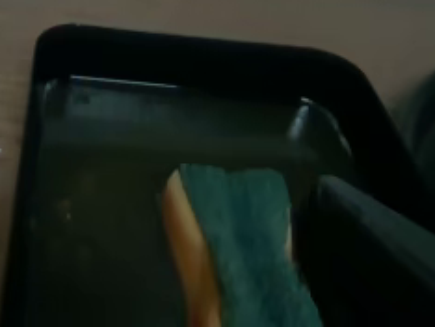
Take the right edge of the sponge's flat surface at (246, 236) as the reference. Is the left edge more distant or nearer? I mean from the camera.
nearer
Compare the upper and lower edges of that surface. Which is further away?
the upper edge
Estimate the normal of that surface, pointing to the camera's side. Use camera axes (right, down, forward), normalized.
[0.24, -0.67, -0.70]
